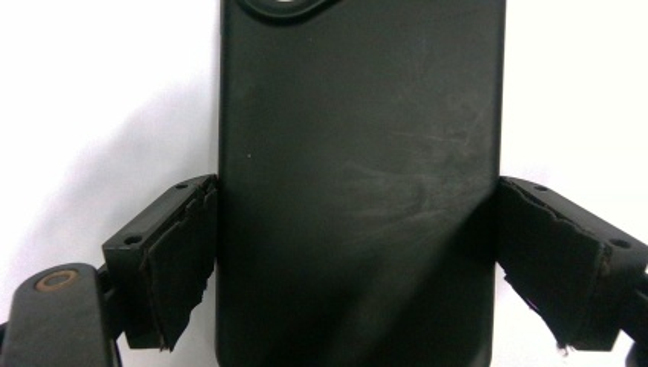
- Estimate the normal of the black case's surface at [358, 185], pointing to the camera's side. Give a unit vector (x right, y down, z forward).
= x=-0.01, y=0.04, z=-1.00
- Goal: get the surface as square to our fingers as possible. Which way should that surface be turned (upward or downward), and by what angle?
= Turn it down by 15 degrees
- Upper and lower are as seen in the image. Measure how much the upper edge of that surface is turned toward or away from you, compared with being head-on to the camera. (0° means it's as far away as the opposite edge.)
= Toward by 2 degrees
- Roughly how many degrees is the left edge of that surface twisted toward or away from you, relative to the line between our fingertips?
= Away by 1 degree
